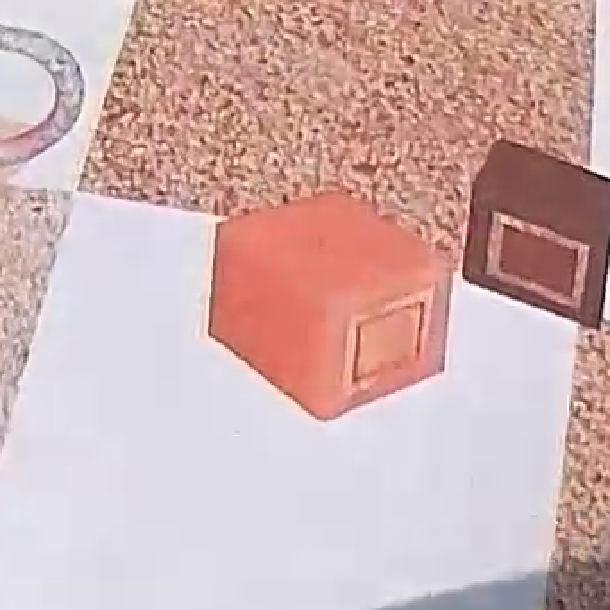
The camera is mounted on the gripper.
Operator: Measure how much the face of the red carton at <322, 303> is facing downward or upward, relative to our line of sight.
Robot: Up by 26°
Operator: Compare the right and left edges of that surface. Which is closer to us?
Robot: Left
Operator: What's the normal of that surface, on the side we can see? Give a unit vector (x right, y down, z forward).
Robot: x=0.12, y=-0.44, z=-0.89
